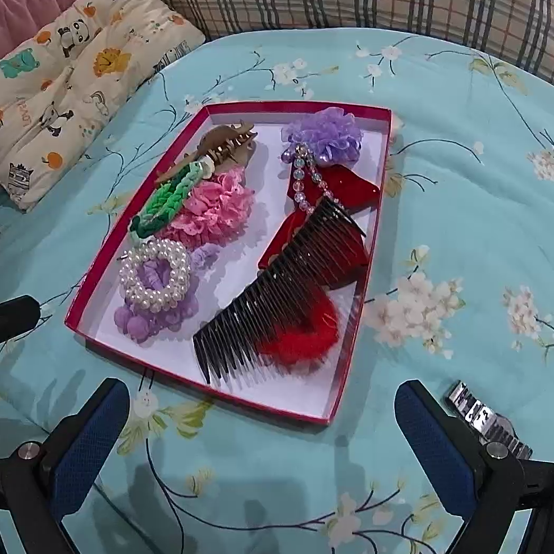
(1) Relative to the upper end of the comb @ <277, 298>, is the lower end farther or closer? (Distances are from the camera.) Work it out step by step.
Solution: Ends: lower <199, 376>; upper <354, 218>
Axis, upper to lower (right, down, forward): (-0.68, 0.71, 0.15)
Result: Farther
